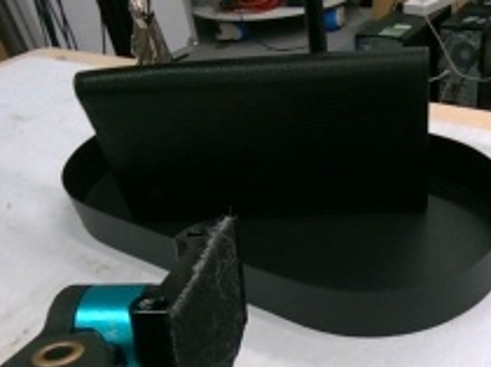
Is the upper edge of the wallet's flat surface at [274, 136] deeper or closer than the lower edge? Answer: closer
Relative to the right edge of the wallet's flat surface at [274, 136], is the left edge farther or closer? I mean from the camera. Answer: farther
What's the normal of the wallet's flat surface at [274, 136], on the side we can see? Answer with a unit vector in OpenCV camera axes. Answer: [-0.19, 0.55, -0.81]
